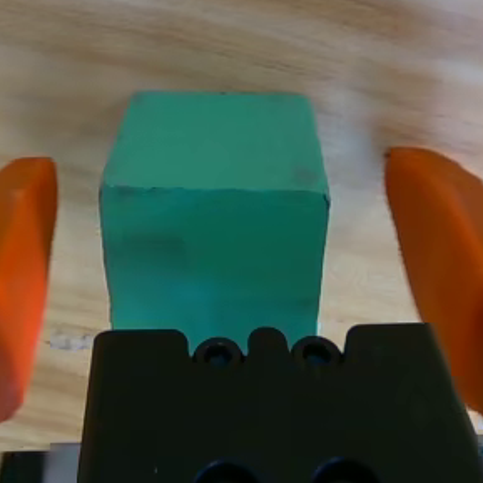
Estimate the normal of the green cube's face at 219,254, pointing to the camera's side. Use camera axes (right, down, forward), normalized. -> x=0.00, y=0.54, z=-0.84
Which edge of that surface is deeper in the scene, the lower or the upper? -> lower
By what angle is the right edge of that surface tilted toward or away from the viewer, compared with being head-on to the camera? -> toward by 2 degrees
